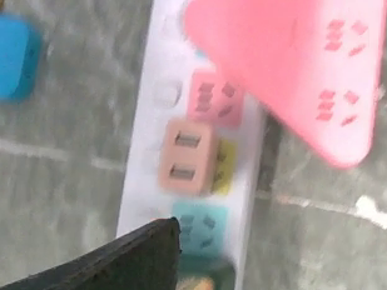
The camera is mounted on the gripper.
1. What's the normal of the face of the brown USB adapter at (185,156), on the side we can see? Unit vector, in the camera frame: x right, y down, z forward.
[-0.16, -0.13, -0.98]
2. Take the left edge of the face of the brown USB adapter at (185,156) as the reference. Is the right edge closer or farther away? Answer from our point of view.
Closer.
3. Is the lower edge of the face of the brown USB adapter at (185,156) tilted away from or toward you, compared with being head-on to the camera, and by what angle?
6° toward me.
